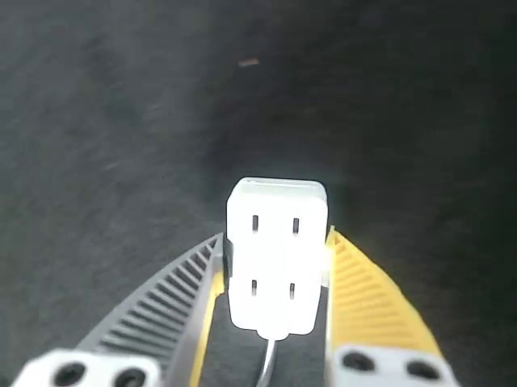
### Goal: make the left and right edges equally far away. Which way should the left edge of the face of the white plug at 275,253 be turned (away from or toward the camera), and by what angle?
Turn it toward the camera by 2 deg

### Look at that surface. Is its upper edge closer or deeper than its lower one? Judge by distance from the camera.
Closer

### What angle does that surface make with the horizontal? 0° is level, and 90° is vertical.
3 deg

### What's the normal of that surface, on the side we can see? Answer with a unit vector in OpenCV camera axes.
[-0.07, 0.39, -0.92]

